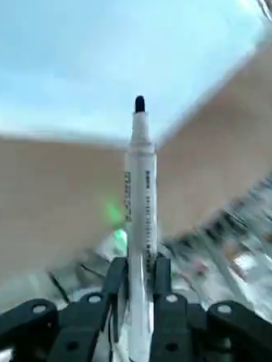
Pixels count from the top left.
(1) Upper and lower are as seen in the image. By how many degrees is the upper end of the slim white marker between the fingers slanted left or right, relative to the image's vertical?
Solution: 0 deg
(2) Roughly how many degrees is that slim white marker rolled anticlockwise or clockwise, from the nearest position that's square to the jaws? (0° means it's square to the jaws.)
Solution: 0 deg
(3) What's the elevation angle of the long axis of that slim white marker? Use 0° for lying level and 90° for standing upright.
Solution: 52 deg
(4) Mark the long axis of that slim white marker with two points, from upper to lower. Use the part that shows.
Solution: (140, 96) and (141, 361)
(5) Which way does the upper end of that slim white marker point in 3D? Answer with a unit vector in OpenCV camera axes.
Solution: (0.00, -1.00, -0.05)
